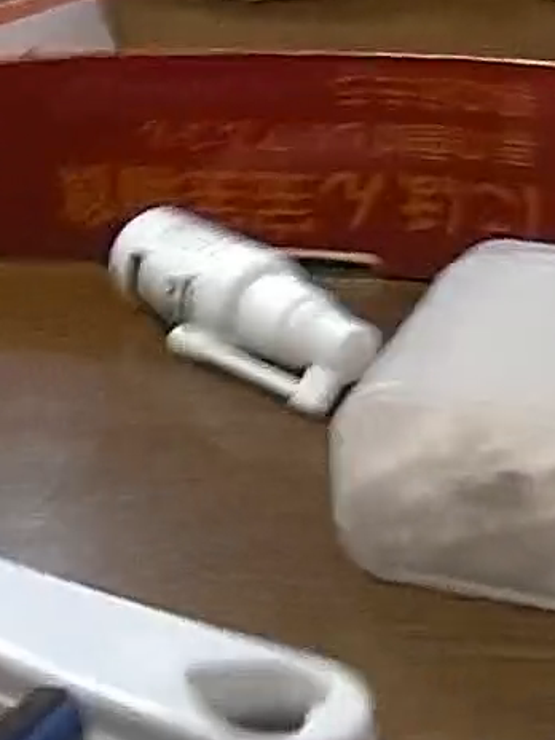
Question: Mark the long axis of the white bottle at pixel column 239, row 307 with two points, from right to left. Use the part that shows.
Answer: column 355, row 387 and column 122, row 228

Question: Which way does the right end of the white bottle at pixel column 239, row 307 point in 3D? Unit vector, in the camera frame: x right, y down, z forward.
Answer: x=0.63, y=0.45, z=-0.63

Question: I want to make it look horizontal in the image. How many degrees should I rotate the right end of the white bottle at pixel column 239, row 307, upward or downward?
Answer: turn it up by 34 deg

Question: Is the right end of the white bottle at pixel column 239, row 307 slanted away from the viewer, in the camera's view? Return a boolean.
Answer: false

